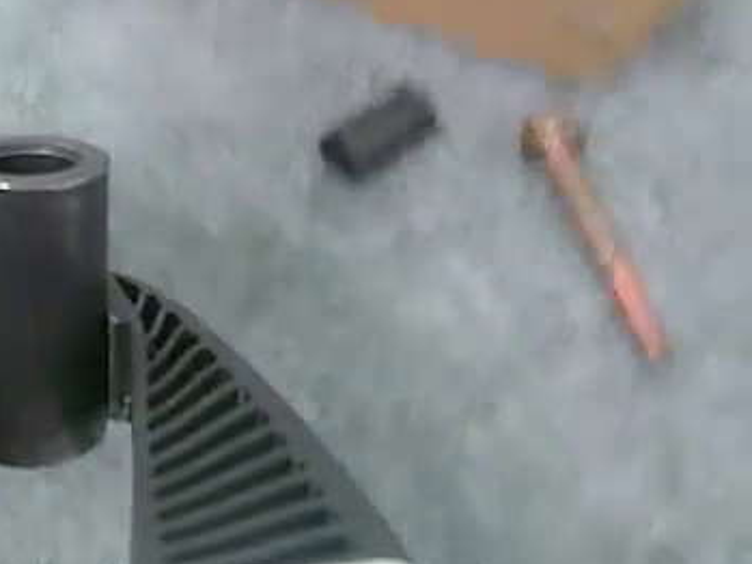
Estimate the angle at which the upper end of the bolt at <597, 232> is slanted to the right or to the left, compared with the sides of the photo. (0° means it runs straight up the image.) 27 degrees left
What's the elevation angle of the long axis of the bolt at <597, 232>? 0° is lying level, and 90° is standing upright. 4 degrees
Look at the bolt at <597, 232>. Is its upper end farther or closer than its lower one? farther
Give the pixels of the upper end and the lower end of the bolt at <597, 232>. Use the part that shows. <537, 114> and <661, 359>
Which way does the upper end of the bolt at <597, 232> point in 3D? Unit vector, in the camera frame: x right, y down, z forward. (-0.32, -0.92, 0.24)
